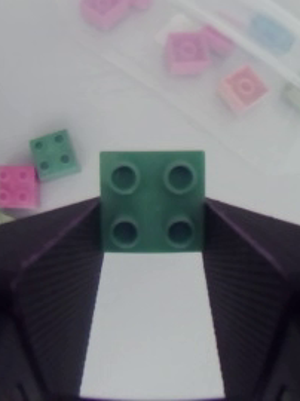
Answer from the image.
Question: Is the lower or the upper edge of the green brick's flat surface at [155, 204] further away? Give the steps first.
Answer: Normal (right, down, forward): (-0.01, 0.17, -0.99)
Result: Lower.

